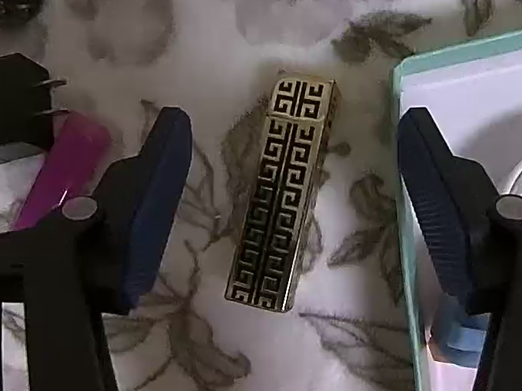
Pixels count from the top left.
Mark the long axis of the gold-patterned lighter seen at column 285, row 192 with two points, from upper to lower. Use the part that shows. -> column 309, row 74 and column 258, row 309
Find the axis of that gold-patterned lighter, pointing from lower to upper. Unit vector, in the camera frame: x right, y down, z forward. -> [0.21, -0.98, -0.04]
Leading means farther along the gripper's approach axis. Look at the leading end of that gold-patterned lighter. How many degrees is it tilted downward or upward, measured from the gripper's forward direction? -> 52 degrees up
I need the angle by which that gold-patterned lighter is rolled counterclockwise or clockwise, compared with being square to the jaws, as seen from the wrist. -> 15 degrees CW
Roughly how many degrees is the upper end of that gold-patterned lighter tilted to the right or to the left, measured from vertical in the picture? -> 12 degrees right
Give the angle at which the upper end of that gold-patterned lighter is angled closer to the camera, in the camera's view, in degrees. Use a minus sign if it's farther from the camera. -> 1
